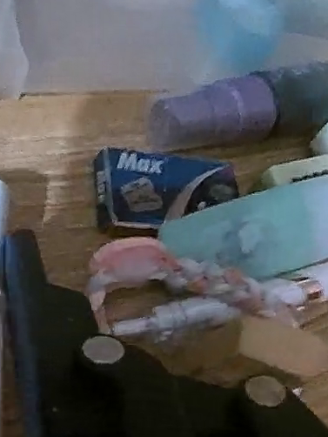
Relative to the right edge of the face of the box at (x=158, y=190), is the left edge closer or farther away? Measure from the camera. closer
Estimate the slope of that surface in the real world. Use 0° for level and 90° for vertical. 1°
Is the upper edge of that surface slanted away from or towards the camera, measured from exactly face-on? away
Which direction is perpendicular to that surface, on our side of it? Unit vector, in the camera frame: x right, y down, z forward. (0.40, -0.48, -0.78)
